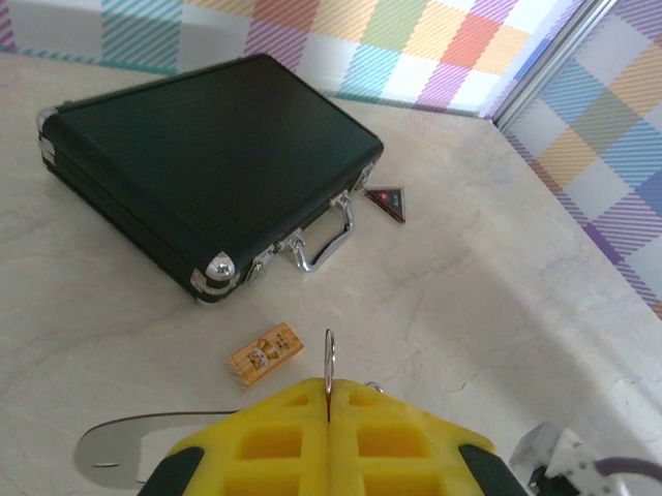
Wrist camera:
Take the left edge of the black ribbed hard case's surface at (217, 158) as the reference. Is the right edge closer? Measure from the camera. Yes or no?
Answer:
no
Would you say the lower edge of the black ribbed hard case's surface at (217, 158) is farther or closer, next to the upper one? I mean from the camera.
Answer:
closer
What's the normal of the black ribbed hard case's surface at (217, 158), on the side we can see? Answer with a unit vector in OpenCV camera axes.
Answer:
[0.40, -0.59, -0.70]
